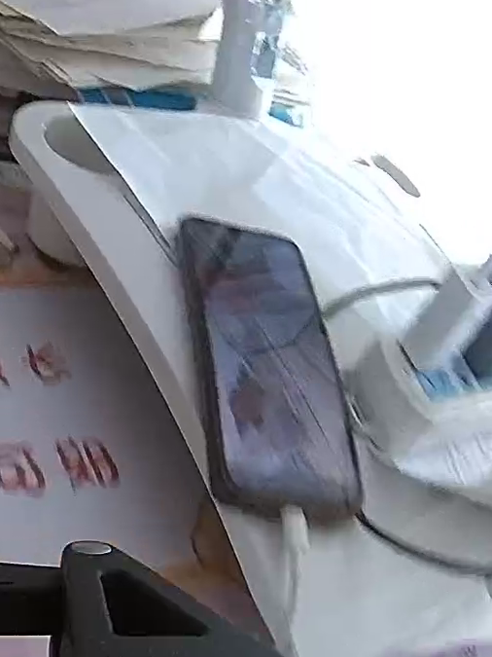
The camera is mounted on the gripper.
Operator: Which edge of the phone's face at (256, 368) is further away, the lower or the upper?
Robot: upper
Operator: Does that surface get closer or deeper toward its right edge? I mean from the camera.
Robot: deeper
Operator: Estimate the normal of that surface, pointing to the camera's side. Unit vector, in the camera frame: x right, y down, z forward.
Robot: [0.38, -0.69, -0.62]
